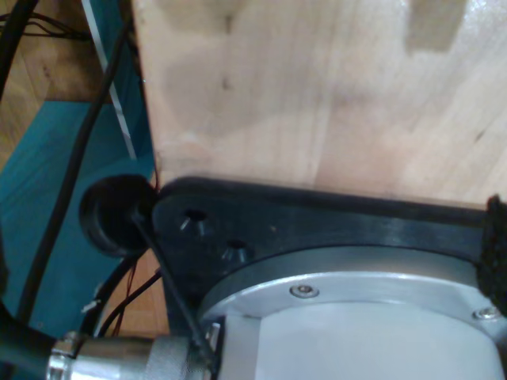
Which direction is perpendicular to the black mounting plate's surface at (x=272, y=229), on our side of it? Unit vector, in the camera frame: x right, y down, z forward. (-0.11, 0.73, -0.68)
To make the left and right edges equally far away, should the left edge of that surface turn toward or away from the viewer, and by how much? turn it 8 degrees toward the viewer
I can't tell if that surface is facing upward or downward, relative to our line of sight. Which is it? down
